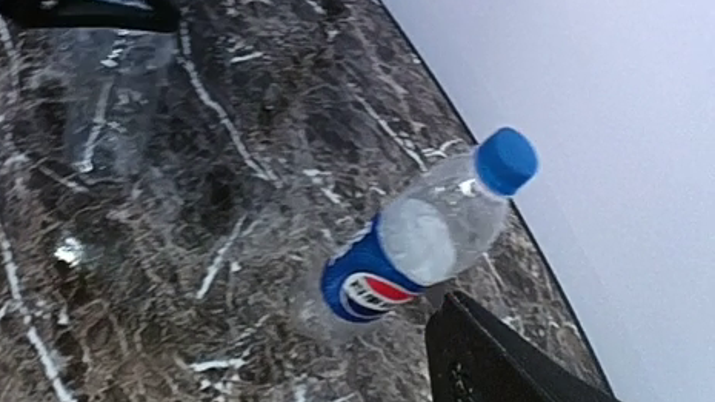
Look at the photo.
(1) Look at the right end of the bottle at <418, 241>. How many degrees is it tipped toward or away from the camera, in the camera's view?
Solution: toward by 43 deg
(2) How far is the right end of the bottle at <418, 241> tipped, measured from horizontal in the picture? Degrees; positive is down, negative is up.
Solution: -39
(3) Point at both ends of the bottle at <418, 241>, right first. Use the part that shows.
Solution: <528, 141> and <299, 330>
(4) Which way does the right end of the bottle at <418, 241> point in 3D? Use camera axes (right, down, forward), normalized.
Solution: (0.53, -0.53, -0.66)
